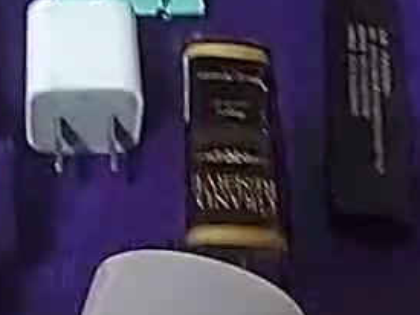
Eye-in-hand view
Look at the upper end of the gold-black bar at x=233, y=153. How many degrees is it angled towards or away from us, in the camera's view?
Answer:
36° away from us
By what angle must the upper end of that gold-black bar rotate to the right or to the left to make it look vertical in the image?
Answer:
Turn it 3° to the right
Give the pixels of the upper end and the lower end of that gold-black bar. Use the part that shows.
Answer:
x=227, y=37 and x=238, y=268
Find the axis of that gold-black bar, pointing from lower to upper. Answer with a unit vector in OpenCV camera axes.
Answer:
(-0.02, -0.81, 0.58)
